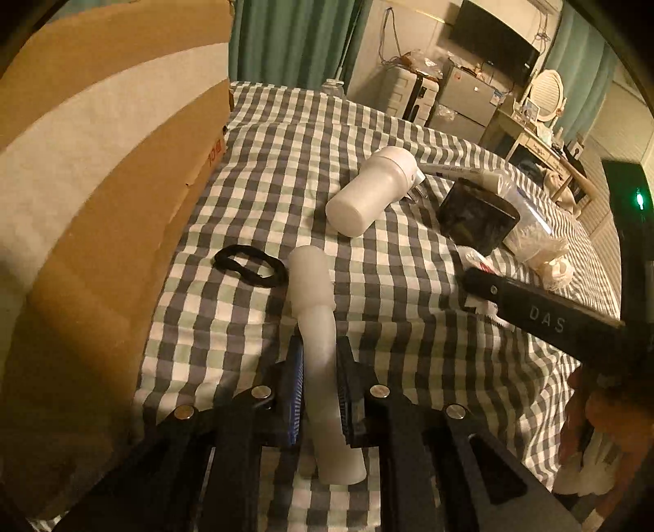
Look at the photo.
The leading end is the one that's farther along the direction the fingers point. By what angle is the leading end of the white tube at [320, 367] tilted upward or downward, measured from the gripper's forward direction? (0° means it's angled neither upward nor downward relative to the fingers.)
up by 51 deg

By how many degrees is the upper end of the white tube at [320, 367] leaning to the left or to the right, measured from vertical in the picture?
left by 7 deg

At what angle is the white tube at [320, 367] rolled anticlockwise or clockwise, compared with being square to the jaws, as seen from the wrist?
anticlockwise by 9 deg

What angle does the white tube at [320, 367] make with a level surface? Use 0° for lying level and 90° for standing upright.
7 deg

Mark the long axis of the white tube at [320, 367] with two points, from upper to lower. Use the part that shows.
[305, 246] and [336, 486]

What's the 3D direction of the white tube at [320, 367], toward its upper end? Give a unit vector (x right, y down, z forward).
(-0.14, -0.89, 0.44)

